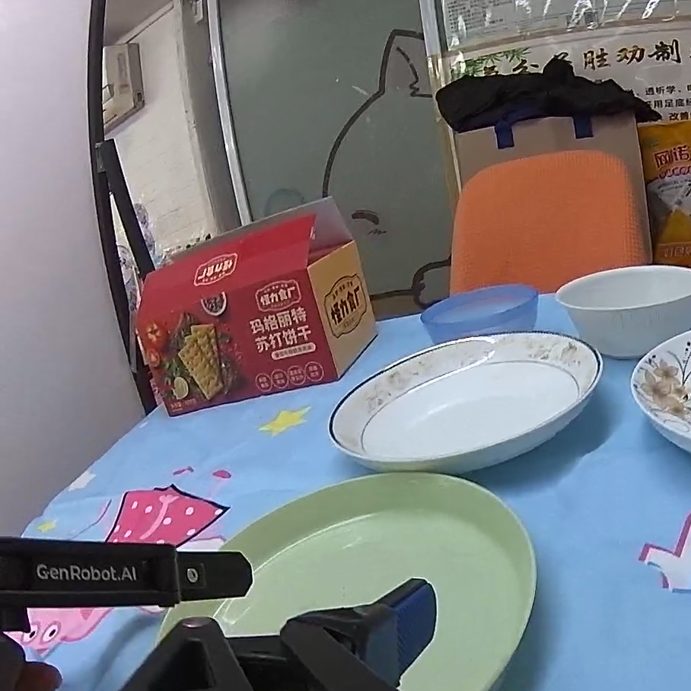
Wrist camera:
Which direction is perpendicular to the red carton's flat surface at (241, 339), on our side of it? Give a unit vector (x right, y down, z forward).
(-0.35, 0.34, -0.87)

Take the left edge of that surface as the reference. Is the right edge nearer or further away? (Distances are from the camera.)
Nearer.

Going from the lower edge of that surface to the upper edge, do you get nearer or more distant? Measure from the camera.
Nearer.

